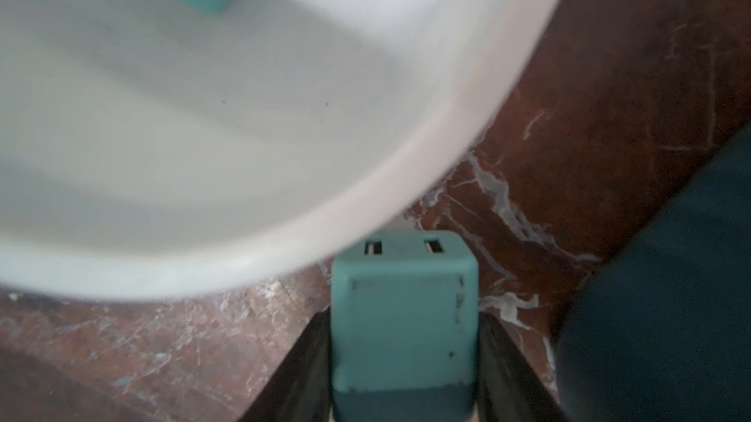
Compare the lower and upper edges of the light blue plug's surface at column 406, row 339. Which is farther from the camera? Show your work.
Normal (right, down, forward): x=0.03, y=0.18, z=-0.98
Result: Lower
